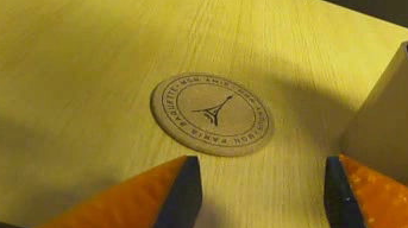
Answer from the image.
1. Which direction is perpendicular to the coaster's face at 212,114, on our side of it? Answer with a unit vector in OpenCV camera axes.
[0.27, -0.67, -0.69]
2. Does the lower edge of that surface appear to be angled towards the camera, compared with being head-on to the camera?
Yes.
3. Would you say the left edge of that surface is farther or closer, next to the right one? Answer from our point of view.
Closer.
